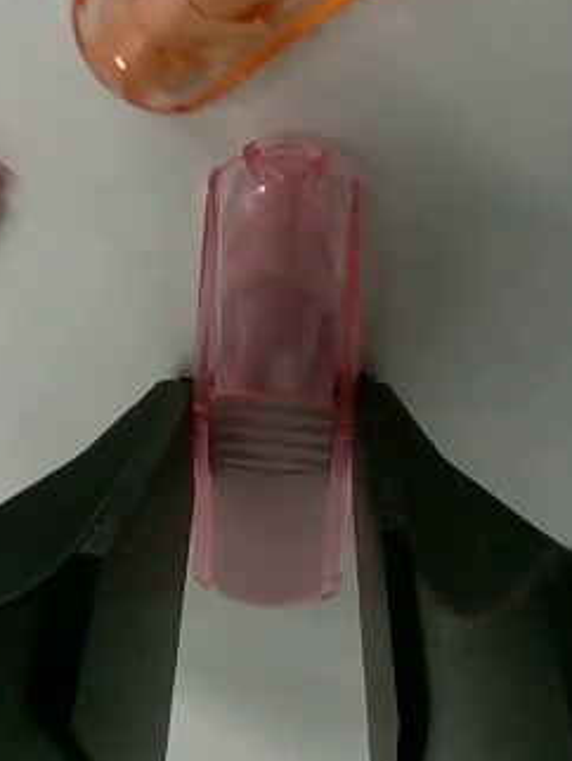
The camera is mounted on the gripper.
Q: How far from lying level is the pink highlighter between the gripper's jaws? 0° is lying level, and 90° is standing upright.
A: 13 deg
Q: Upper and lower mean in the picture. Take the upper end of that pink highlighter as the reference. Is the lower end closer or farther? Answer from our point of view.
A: Farther
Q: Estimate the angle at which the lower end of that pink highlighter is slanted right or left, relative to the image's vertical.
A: 2 deg left
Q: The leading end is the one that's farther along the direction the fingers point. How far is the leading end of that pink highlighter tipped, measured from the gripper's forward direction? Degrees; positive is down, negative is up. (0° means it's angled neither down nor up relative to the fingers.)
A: -61
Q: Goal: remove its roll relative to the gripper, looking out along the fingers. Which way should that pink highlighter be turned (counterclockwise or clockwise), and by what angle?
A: Turn it 4 deg counterclockwise
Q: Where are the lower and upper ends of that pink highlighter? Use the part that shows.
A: 265,604 and 283,139
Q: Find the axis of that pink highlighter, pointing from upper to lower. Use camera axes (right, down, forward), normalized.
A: x=-0.04, y=0.89, z=0.45
